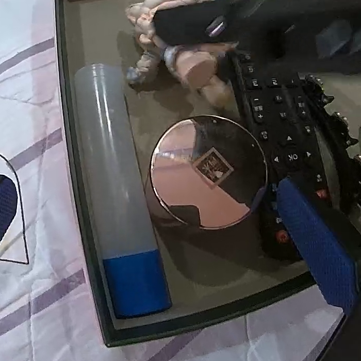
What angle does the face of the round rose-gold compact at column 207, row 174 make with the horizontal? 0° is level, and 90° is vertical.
3°.
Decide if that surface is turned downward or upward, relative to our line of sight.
Up.
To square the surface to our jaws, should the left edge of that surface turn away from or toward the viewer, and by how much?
Turn it away from the viewer by 1°.
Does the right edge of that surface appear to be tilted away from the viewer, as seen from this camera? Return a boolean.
True
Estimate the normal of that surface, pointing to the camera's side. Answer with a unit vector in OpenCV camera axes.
(0.14, -0.20, -0.97)
